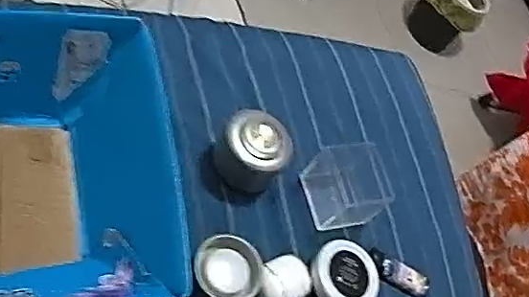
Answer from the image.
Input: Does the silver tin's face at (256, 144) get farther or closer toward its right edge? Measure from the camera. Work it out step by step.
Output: Normal (right, down, forward): (0.38, -0.49, -0.78)
Result: farther
